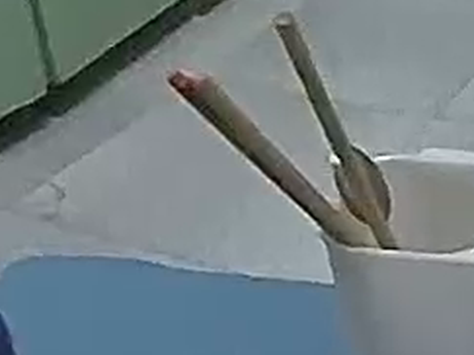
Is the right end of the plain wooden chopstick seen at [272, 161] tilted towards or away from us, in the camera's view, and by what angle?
33° away from us
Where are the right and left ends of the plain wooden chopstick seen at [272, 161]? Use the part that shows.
[367, 253] and [178, 68]
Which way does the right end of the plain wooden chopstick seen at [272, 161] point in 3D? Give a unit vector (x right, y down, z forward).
[0.62, 0.59, 0.52]
